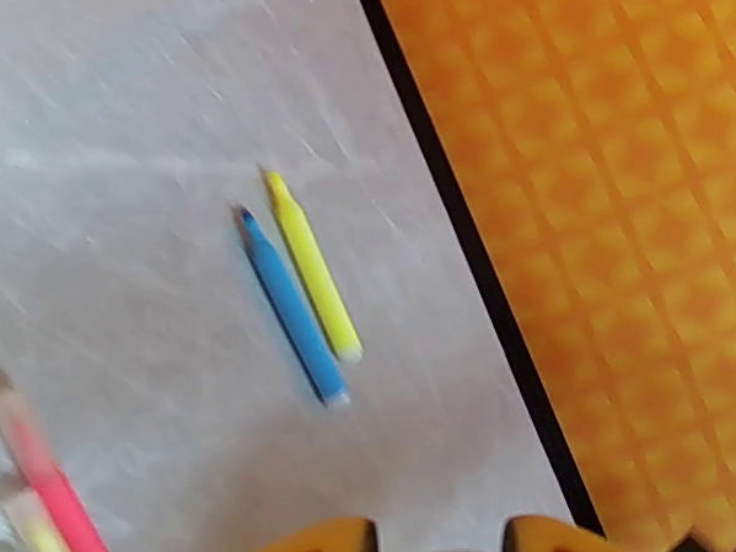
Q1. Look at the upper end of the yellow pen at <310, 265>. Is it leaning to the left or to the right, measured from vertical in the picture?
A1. to the left

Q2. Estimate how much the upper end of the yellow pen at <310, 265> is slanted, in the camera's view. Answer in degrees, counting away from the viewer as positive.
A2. 3

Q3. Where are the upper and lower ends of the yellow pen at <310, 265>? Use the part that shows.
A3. <269, 169> and <353, 360>

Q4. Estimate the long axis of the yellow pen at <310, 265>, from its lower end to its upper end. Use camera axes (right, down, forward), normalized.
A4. x=-0.41, y=-0.91, z=0.01

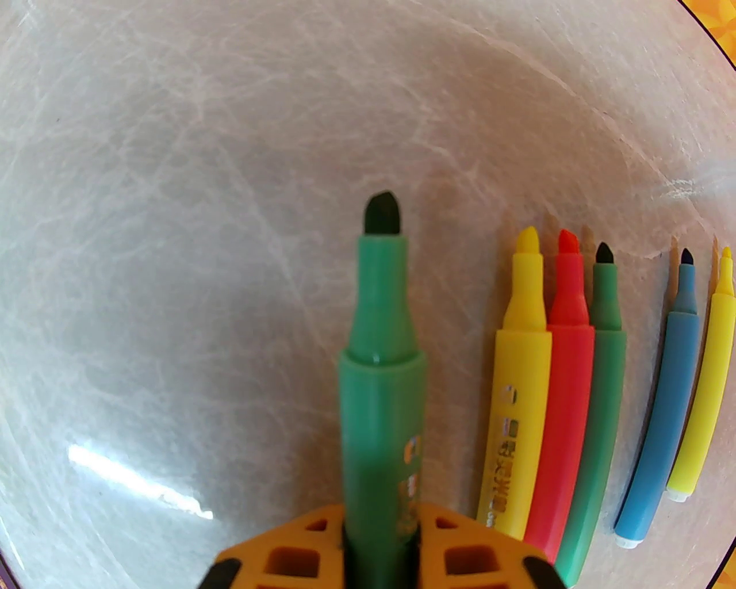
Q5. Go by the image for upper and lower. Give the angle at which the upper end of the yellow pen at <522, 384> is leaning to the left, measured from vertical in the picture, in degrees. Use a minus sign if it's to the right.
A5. -5

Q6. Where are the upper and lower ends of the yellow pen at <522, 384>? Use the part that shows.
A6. <525, 226> and <499, 537>

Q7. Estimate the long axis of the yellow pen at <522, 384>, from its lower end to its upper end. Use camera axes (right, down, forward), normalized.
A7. x=0.04, y=-1.00, z=0.07

